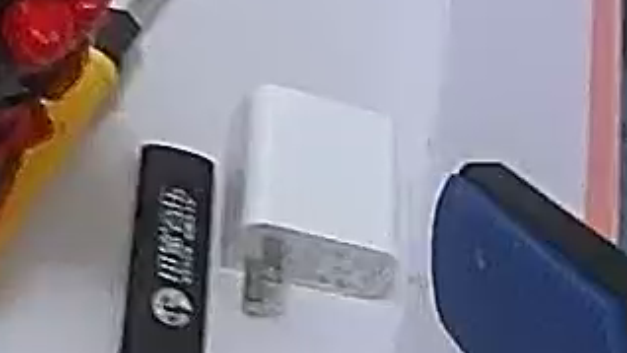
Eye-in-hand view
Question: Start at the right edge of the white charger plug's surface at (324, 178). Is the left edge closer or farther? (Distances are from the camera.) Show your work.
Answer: Normal (right, down, forward): (0.43, -0.47, -0.77)
Result: closer

